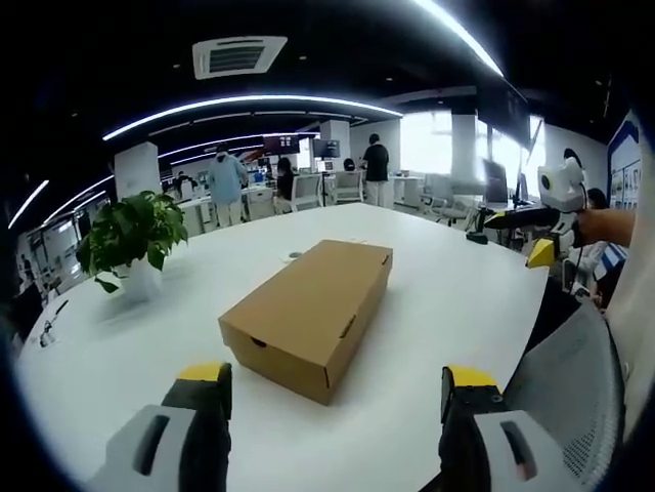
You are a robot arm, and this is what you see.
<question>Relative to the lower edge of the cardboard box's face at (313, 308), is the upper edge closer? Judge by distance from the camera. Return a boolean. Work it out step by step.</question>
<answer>Normal (right, down, forward): (-0.05, -0.93, -0.37)
Result: False</answer>
